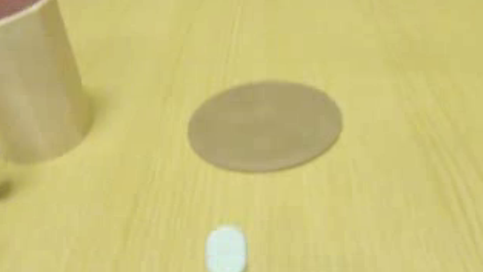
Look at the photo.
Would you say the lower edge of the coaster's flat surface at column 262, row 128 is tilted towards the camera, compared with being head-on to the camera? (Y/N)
Y

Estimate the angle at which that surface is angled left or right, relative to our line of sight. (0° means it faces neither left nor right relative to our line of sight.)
7 degrees left

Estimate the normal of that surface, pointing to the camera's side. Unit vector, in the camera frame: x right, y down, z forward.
x=-0.10, y=-0.76, z=-0.65

